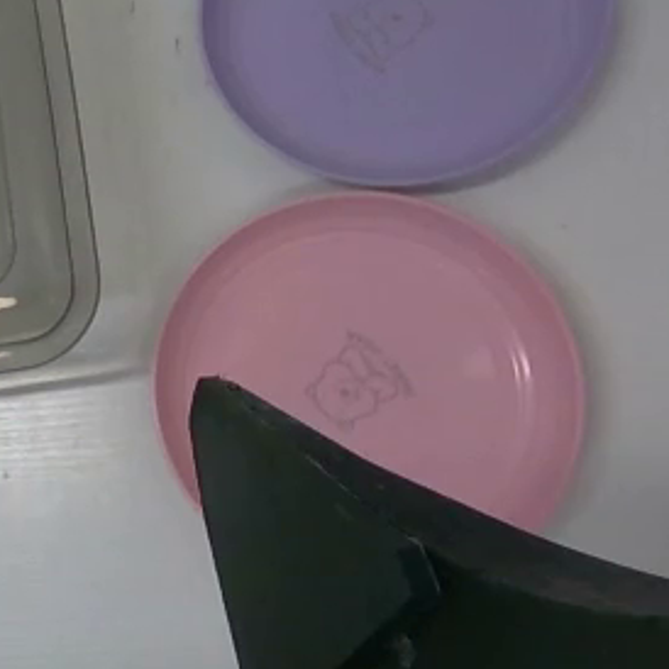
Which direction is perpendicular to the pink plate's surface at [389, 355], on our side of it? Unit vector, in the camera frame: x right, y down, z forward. x=0.05, y=-0.10, z=-0.99
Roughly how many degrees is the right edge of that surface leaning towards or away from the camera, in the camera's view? 5° away from the camera.
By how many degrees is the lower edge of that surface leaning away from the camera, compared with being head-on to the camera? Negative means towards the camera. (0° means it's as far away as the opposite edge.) -5
